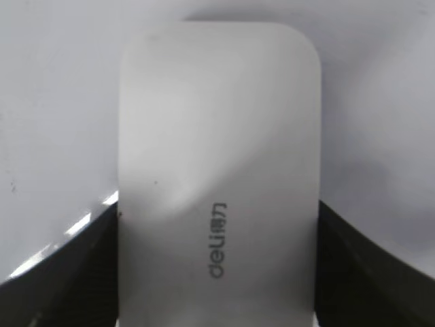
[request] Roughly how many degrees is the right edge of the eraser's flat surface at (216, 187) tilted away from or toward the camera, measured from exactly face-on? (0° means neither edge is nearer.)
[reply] away from the camera by 1°
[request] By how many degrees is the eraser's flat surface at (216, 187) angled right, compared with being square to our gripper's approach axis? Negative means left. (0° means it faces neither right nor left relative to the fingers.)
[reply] 0
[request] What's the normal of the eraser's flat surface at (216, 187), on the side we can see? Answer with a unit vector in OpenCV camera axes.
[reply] x=0.02, y=0.04, z=-1.00
